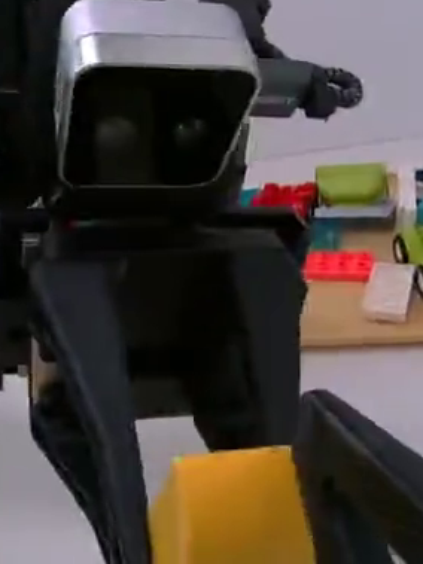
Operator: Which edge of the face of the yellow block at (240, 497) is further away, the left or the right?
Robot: right
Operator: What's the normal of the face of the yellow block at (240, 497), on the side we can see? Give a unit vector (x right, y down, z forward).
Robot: (0.26, -0.35, -0.90)
